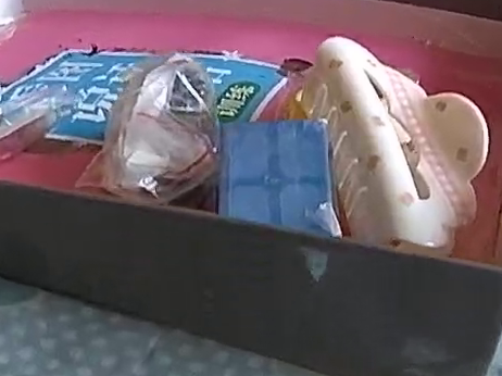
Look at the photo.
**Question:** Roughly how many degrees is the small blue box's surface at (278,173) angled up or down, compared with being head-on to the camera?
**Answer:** 35° up

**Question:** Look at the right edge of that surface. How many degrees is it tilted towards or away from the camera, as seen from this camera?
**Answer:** 3° towards

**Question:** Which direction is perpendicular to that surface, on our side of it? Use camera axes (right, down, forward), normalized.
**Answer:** x=-0.07, y=-0.56, z=-0.83

